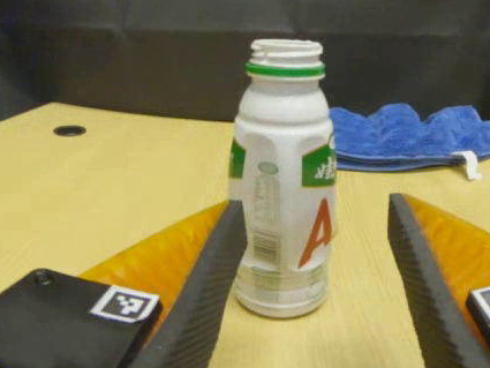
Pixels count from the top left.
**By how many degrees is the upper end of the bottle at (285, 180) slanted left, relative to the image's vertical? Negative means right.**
0

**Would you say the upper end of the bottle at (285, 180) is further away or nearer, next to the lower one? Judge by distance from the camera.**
nearer

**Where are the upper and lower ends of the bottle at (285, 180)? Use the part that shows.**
(288, 40) and (286, 317)

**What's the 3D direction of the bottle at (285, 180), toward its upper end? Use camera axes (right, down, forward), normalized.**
x=-0.01, y=-0.91, z=-0.41

